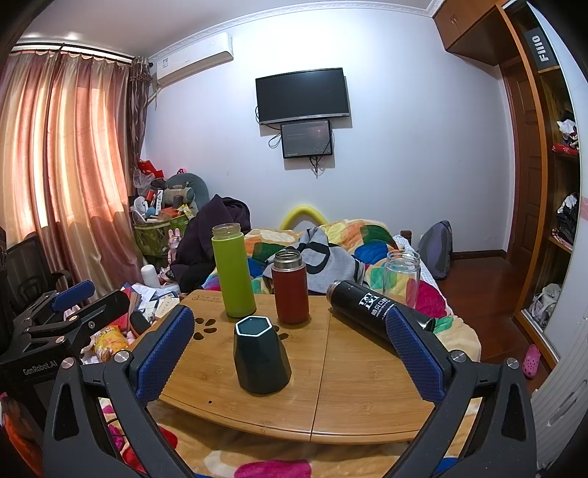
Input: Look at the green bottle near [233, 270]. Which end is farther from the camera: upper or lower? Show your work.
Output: Ends: upper [224, 224]; lower [244, 316]
Axis, lower to upper (right, down, forward): x=-0.12, y=-0.96, z=-0.25
Result: The lower end.
